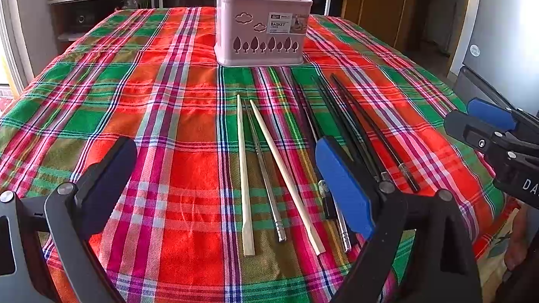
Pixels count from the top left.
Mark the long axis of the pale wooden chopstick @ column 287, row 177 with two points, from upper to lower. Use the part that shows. column 250, row 99 and column 321, row 253
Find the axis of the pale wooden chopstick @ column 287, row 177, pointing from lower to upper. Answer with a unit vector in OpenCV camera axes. x=-0.32, y=-0.72, z=0.61
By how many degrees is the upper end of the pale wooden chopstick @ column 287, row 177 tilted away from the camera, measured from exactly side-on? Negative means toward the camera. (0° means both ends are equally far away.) 35
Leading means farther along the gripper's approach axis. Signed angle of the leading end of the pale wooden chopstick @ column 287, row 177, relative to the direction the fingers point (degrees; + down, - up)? -13
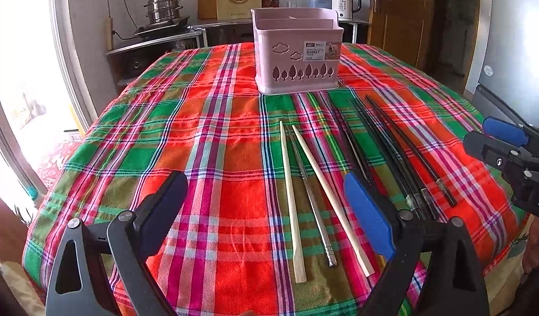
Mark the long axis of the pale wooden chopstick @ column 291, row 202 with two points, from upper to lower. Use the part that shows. column 280, row 121 and column 301, row 282
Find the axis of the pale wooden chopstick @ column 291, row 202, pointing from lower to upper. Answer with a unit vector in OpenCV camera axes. x=-0.04, y=-0.72, z=0.69
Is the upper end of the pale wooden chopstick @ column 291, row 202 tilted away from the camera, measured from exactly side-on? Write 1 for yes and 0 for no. 1
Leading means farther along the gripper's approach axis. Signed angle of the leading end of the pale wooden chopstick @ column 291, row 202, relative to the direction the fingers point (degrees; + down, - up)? -19
